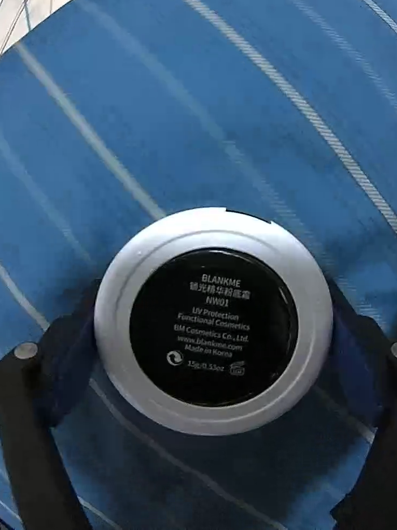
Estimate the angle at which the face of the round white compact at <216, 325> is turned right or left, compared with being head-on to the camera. 0°
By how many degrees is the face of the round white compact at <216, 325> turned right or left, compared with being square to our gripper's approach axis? 2° left
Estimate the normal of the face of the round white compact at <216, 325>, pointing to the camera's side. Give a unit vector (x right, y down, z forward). (-0.05, 0.04, -1.00)
